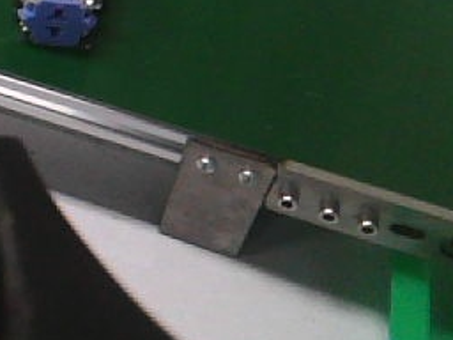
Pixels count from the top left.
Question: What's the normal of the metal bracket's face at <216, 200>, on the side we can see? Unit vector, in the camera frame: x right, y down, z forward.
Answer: (-0.17, 0.79, -0.59)

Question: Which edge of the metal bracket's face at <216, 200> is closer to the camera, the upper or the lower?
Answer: The upper edge.

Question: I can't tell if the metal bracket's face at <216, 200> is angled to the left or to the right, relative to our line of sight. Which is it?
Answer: To the left.

